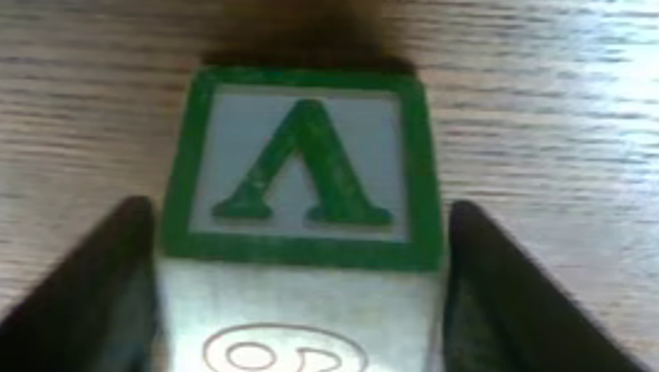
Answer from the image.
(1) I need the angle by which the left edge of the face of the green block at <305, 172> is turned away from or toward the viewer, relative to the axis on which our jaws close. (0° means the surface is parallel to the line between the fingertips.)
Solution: Away by 2°.
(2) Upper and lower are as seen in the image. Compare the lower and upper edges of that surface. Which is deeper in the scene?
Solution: Upper.
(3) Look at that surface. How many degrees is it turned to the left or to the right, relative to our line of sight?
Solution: Left by 2°.
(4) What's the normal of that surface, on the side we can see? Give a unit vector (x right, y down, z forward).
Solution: [0.00, -0.53, -0.85]
